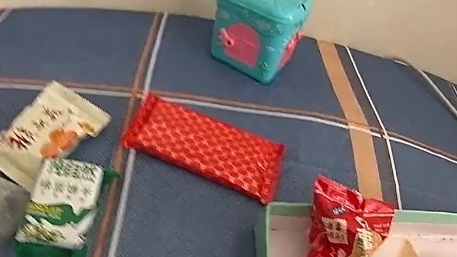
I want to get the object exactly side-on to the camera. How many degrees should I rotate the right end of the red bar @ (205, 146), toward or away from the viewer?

Turn it 3 deg away from the viewer.

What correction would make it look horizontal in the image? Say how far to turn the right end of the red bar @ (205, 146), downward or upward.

Turn it 23 deg upward.

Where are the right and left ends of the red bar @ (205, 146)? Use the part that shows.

(280, 179) and (128, 115)

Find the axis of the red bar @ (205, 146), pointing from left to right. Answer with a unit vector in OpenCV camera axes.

[0.93, 0.38, -0.01]

